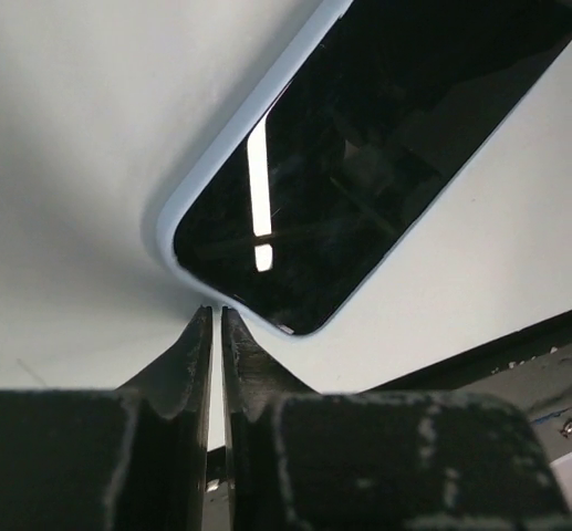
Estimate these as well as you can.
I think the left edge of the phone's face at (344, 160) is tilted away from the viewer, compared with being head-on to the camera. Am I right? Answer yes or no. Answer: no
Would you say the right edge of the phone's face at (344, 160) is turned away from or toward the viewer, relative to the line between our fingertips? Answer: away
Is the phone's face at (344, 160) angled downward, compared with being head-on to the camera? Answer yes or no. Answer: yes
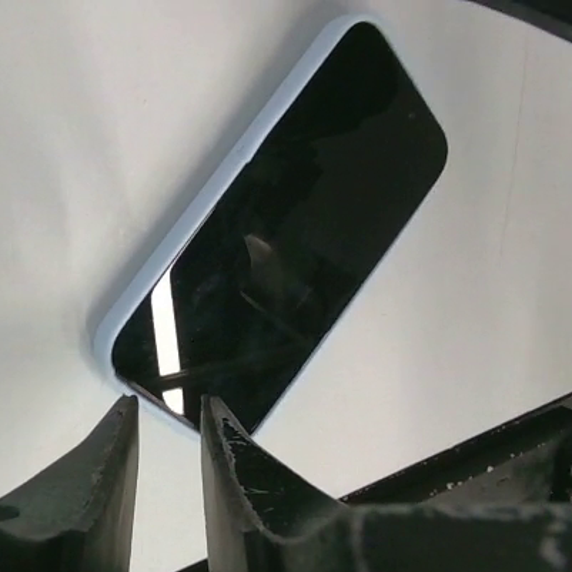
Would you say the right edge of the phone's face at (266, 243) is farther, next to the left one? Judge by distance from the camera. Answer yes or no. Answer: yes
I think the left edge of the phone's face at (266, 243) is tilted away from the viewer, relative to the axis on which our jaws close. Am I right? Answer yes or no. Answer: no
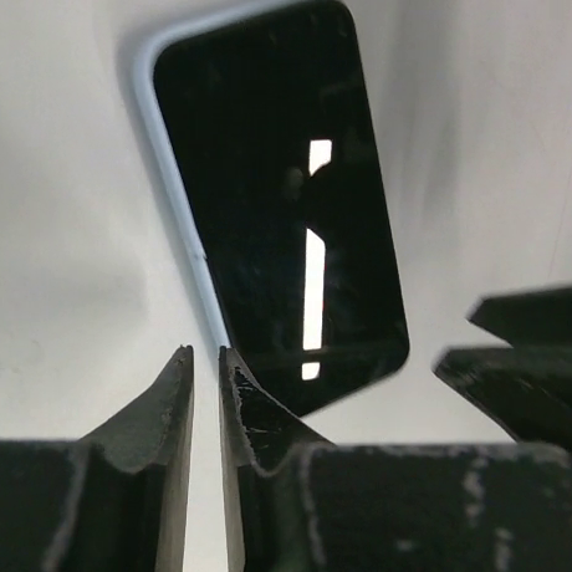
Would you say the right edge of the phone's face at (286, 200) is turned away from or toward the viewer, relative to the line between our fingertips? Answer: away
